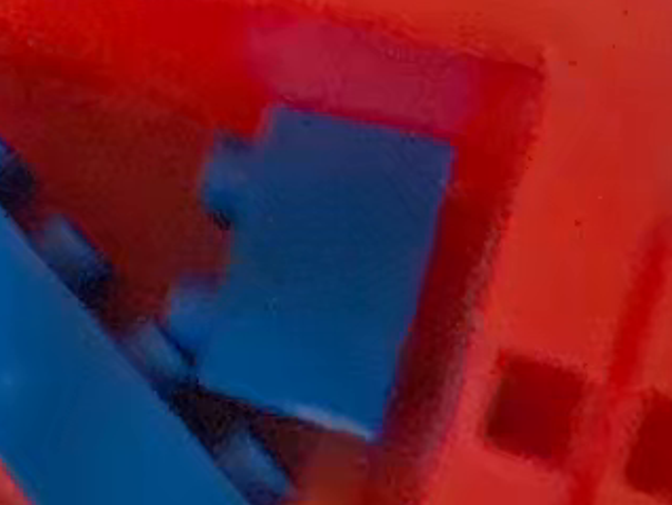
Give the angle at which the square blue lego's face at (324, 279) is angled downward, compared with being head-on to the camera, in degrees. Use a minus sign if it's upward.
-6
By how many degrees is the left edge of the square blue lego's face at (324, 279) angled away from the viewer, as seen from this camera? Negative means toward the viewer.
0
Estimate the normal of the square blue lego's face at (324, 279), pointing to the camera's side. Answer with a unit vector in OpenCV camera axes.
x=0.01, y=-0.12, z=-0.99
